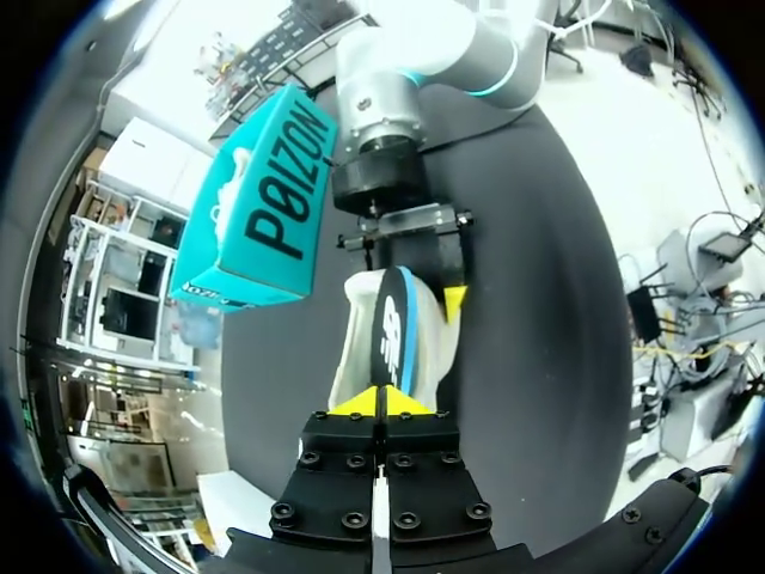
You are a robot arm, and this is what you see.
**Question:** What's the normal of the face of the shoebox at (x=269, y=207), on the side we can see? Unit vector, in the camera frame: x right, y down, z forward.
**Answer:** (0.86, -0.12, -0.49)

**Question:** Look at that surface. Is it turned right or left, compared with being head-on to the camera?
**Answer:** right

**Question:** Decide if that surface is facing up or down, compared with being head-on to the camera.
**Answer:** up

